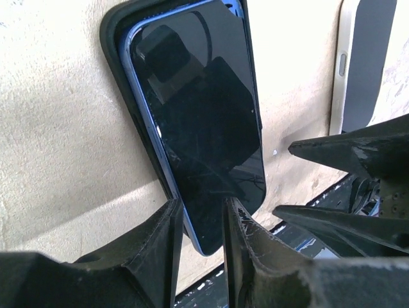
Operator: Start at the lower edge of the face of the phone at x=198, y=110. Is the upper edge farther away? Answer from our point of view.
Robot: No.
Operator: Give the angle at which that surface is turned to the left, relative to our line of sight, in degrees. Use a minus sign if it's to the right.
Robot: -35
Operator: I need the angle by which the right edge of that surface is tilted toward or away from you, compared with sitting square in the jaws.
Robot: 37° away.
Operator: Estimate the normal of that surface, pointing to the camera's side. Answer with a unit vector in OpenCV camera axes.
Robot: (0.57, 0.35, -0.74)
